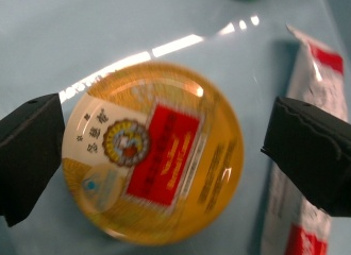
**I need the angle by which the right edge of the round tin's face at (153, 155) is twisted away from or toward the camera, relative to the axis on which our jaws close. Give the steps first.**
Normal (right, down, forward): x=0.15, y=-0.03, z=-0.99
Line between the fingertips: x=0.99, y=0.00, z=0.11
Result: away from the camera by 3°

